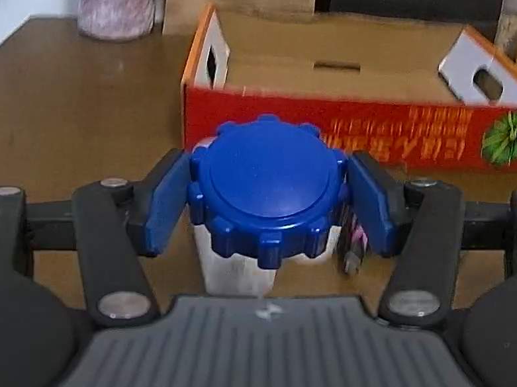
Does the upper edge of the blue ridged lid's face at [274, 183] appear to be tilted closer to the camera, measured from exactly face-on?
No
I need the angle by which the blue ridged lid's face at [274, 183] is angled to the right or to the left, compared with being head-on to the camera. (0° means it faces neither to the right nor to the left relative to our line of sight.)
Right by 3°
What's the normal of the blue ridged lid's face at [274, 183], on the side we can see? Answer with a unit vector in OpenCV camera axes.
[0.02, -0.56, -0.83]
